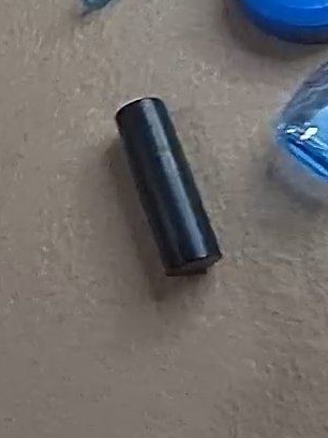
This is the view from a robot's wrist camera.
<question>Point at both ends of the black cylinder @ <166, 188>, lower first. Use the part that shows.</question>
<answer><194, 275> and <138, 100></answer>
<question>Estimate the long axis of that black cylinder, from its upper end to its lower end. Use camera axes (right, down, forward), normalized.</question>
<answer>x=0.29, y=0.93, z=-0.23</answer>
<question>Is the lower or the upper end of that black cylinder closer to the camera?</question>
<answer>Lower</answer>
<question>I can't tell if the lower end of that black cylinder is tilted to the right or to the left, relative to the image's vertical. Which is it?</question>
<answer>Right</answer>
